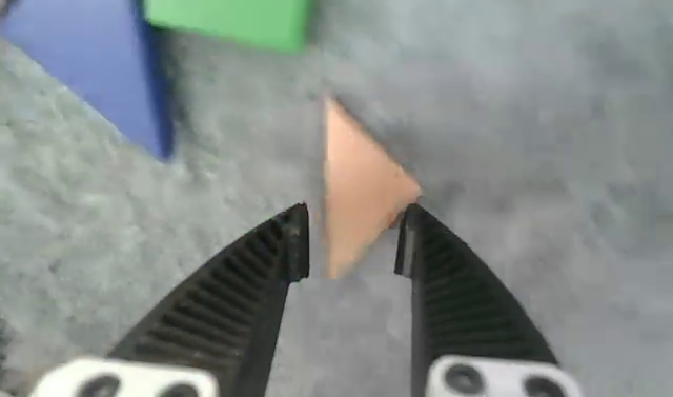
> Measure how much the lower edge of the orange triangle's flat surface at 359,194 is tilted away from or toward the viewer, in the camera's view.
Away from the viewer by 31 deg
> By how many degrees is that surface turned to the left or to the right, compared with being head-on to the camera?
0 deg
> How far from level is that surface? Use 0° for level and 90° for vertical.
2 deg
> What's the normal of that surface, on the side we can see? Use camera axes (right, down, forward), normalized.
[-0.04, 0.52, -0.85]
